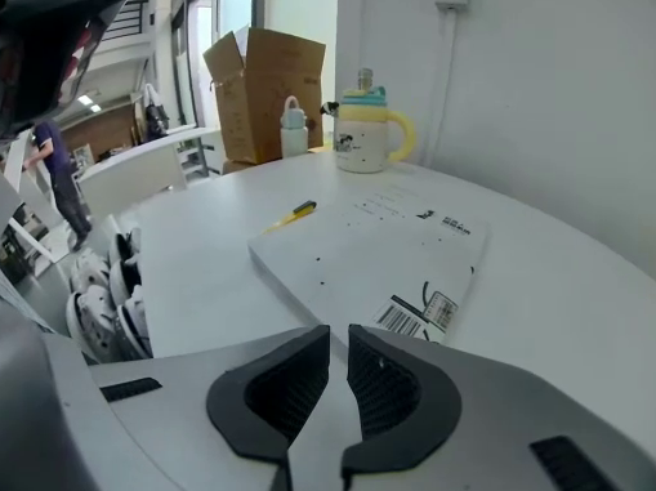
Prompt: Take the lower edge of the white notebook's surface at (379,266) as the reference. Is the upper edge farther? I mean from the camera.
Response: yes

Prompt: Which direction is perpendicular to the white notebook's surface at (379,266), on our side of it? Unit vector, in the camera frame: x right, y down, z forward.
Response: [-0.01, -0.77, -0.64]

